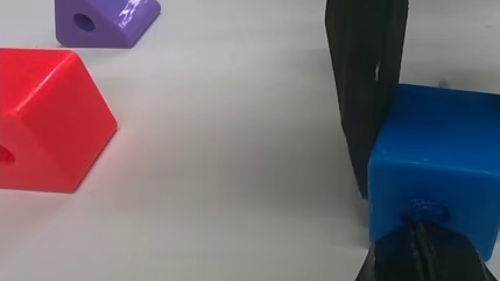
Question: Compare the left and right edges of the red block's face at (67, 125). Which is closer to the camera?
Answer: left

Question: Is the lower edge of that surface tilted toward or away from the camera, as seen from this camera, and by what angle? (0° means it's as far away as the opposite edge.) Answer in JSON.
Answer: {"direction": "away", "degrees": 4}

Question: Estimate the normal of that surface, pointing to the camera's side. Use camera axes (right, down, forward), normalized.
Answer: (0.92, 0.07, -0.39)

